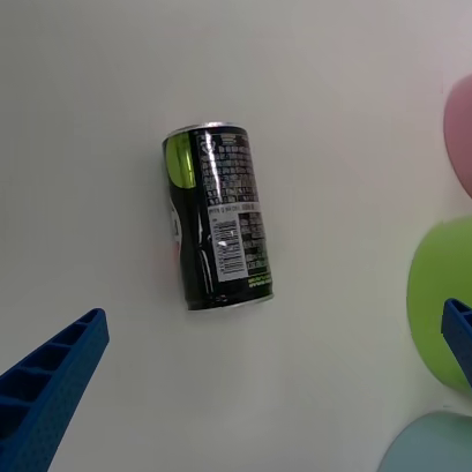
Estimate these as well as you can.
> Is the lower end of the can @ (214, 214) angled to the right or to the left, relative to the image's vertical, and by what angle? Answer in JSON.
{"direction": "right", "degrees": 8}
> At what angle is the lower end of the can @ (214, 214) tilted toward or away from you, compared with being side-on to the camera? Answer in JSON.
{"direction": "toward", "degrees": 8}
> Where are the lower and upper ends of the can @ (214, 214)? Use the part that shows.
(227, 306) and (201, 123)
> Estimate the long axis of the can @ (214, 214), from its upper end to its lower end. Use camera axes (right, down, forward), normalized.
(0.15, 0.99, -0.08)
